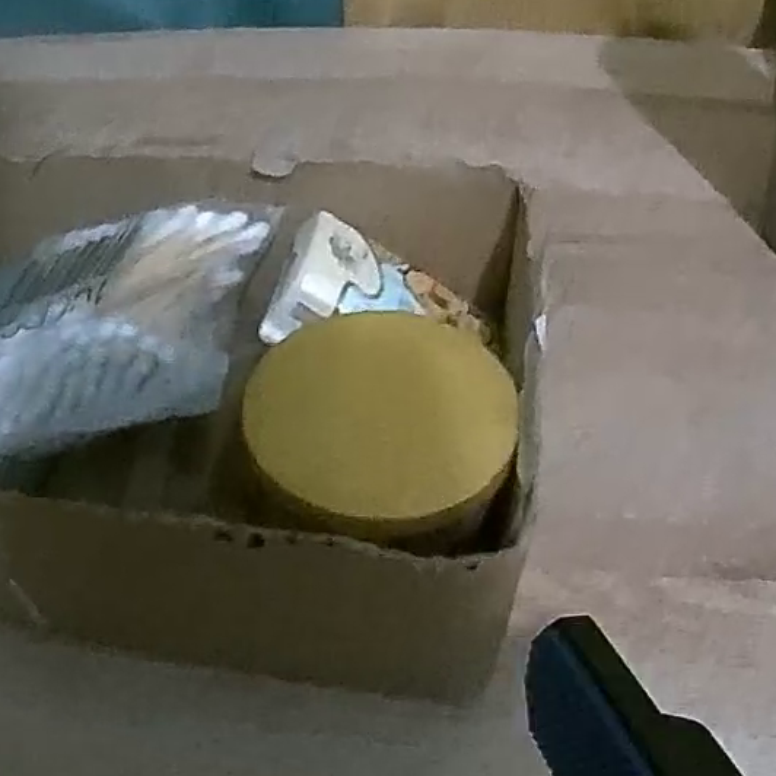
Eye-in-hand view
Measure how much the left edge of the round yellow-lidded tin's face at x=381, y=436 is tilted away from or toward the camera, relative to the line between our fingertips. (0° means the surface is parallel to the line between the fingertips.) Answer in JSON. {"direction": "away", "degrees": 8}
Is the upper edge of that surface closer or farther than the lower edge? farther
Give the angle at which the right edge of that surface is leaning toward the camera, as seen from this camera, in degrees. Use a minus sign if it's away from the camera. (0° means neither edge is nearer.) 0
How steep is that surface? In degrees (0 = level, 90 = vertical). 2 deg
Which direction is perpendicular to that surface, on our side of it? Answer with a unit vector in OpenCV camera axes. x=0.01, y=-0.67, z=-0.74
